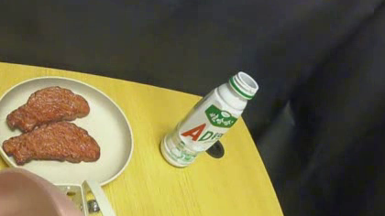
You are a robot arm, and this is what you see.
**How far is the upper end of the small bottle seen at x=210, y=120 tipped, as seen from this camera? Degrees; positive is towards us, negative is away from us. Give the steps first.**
Ends: upper x=250, y=76; lower x=168, y=162
Axis, lower to upper (right, down, forward): x=0.56, y=-0.72, z=-0.41
Result: 25

